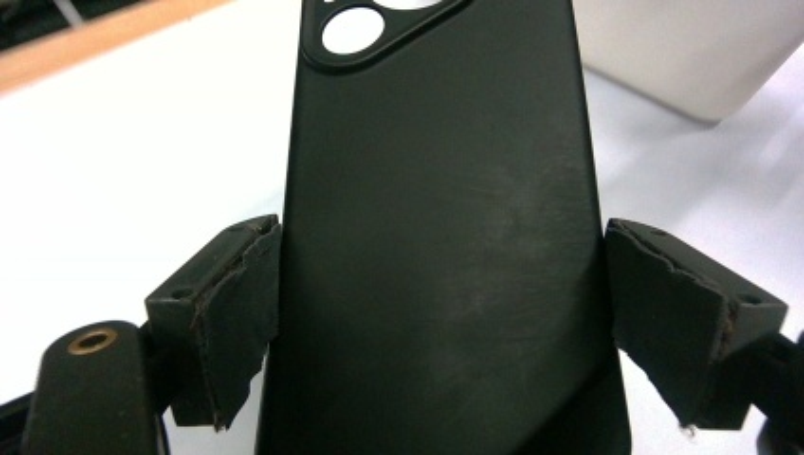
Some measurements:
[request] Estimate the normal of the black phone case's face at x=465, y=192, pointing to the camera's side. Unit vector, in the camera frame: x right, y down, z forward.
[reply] [0.06, -0.31, -0.95]
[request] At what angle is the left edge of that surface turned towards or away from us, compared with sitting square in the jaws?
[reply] 3° towards
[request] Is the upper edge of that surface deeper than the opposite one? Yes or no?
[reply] yes
